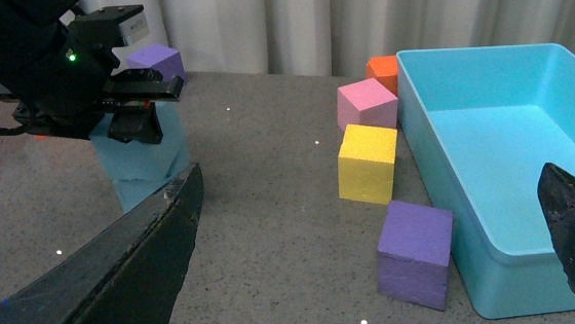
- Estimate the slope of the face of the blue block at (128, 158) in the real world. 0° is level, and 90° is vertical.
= 85 deg
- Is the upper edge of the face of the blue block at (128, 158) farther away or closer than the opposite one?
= Closer
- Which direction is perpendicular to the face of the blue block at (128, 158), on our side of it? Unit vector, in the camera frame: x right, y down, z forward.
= (0.05, 0.72, -0.69)
